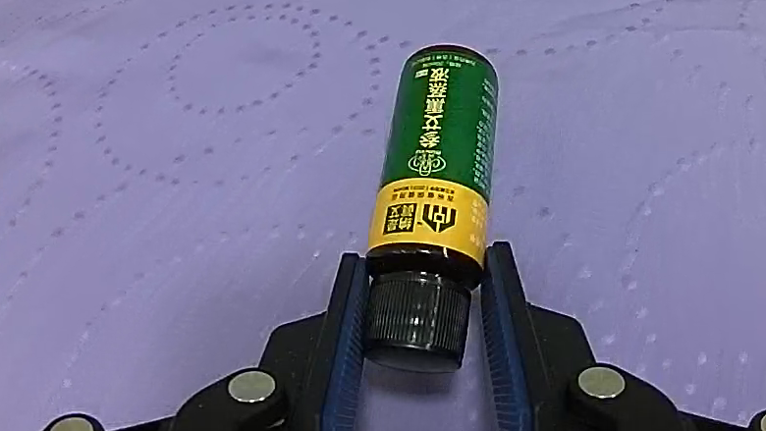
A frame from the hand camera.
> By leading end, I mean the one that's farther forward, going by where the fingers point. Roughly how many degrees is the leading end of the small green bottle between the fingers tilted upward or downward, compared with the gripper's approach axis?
Up by 44°
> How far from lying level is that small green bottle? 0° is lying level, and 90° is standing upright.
12°
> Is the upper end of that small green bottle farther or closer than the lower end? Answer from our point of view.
Farther
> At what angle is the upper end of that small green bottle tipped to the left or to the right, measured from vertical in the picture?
Right by 10°
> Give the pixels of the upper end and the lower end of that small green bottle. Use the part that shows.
x=460, y=46 and x=403, y=369
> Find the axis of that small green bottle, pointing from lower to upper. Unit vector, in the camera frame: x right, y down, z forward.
[0.19, -0.91, 0.35]
